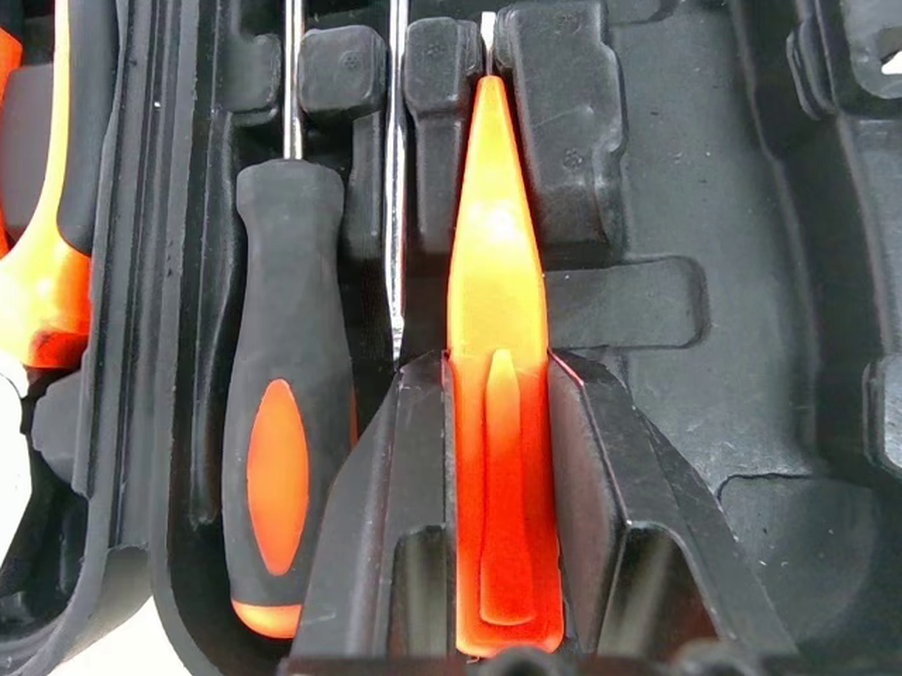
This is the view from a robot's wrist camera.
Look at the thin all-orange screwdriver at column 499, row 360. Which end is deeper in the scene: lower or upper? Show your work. Ends: lower column 511, row 655; upper column 485, row 75
Axis, upper to lower (right, down, forward): (0.02, 0.96, -0.28)
Result: the upper end
